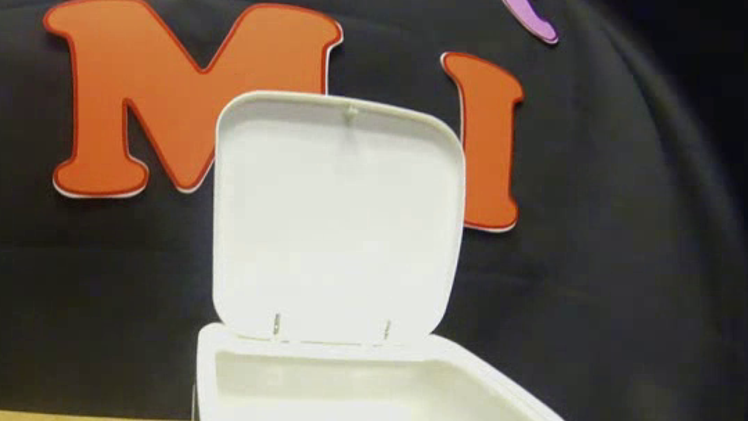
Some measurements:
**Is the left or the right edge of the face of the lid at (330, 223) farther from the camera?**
the right edge

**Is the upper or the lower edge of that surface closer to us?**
the upper edge

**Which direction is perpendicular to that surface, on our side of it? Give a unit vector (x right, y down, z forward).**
(0.34, 0.12, -0.93)

